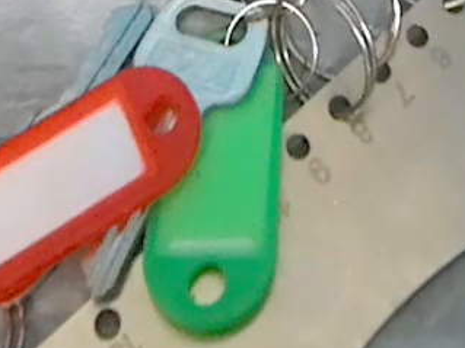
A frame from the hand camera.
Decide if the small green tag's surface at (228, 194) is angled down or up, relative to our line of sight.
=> up
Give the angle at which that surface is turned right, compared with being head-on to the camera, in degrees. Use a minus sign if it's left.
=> -3
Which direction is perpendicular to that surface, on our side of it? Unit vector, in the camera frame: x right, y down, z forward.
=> (-0.05, -0.43, -0.90)
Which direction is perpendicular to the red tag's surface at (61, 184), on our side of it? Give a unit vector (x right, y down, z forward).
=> (-0.15, -0.30, -0.94)
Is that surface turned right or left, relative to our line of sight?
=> left
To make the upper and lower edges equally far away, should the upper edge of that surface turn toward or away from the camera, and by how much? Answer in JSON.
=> {"turn": "toward", "degrees": 19}
